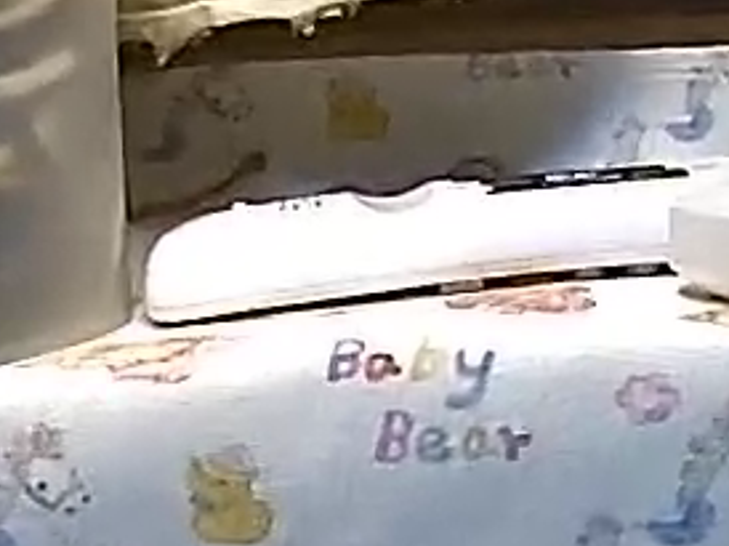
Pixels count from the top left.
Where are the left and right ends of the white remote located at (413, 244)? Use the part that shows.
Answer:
(135, 278) and (693, 222)
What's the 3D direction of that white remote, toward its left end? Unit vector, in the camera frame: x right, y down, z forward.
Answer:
[-0.99, 0.10, 0.01]
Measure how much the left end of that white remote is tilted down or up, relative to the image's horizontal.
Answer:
6 degrees down.
